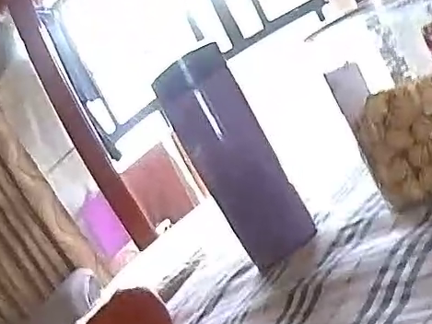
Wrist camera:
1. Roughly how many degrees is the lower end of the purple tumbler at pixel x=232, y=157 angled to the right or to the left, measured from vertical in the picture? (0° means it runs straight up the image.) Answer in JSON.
{"direction": "right", "degrees": 31}
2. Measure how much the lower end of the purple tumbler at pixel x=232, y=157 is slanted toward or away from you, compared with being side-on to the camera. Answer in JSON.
{"direction": "toward", "degrees": 1}
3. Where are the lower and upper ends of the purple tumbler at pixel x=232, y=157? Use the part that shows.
x=293, y=255 and x=176, y=59
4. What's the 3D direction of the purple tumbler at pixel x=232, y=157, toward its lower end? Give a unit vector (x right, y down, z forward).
x=0.56, y=0.83, z=-0.02
